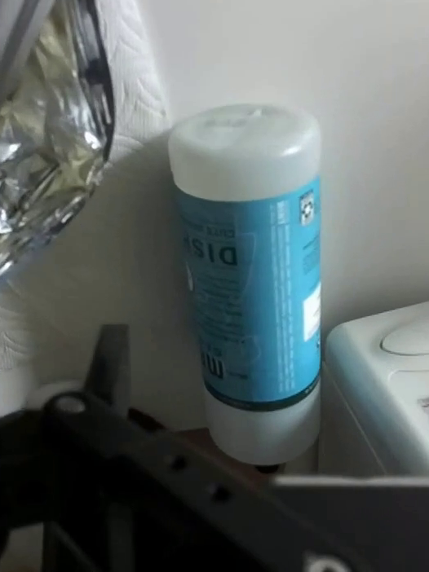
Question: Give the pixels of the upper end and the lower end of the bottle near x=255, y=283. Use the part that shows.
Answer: x=243, y=104 and x=267, y=464

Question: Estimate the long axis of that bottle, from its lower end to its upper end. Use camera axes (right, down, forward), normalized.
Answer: [-0.09, -0.84, -0.53]

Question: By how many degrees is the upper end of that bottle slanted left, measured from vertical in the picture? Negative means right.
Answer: 4

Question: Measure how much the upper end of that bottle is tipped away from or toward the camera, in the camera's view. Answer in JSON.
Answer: {"direction": "toward", "degrees": 35}

